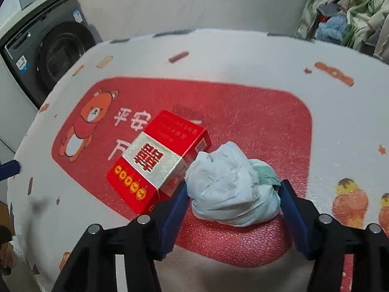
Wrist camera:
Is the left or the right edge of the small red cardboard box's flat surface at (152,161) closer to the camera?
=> right
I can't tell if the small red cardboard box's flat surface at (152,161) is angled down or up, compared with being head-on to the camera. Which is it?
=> up
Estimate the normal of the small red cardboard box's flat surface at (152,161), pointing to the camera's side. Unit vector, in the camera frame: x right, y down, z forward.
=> (-0.28, -0.53, -0.80)
